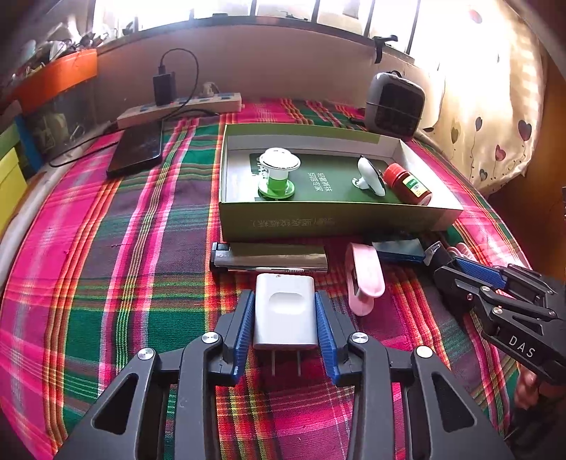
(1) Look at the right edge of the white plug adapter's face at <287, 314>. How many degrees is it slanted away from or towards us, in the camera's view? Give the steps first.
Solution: Normal (right, down, forward): [0.10, -0.62, -0.78]
Result: 7° away
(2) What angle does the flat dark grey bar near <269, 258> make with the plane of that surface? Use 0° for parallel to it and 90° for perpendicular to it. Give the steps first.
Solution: Ends: right <327, 258>; left <210, 257>
Axis, left to right (right, down, forward): [0.99, 0.02, 0.14]
Other normal: [0.10, -0.62, -0.78]
Result: 1°
